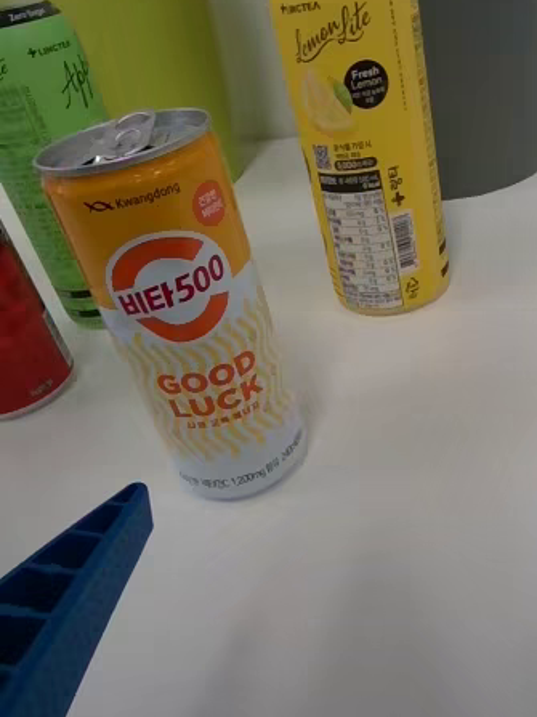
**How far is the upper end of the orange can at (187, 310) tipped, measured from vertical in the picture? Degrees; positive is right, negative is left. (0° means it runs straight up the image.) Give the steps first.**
Ends: upper (115, 118); lower (256, 491)
Result: -21

